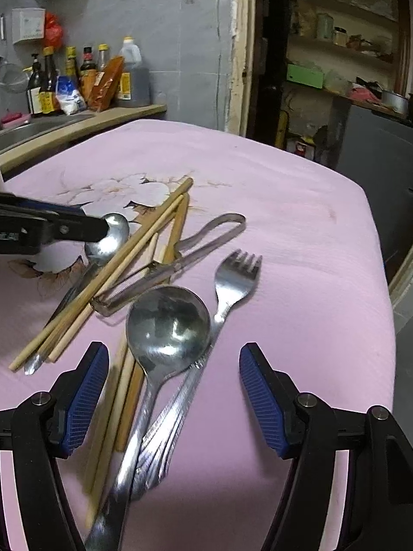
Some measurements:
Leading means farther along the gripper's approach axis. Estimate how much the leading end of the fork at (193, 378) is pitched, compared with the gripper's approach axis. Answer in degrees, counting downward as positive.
-36
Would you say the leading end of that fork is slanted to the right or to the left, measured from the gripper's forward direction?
Right
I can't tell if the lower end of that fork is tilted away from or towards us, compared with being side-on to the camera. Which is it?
Towards
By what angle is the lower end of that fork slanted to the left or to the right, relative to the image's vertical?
25 degrees left
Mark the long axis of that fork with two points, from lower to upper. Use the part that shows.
(130, 498) and (247, 251)
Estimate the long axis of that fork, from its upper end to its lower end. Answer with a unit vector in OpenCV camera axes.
[-0.35, 0.69, -0.63]
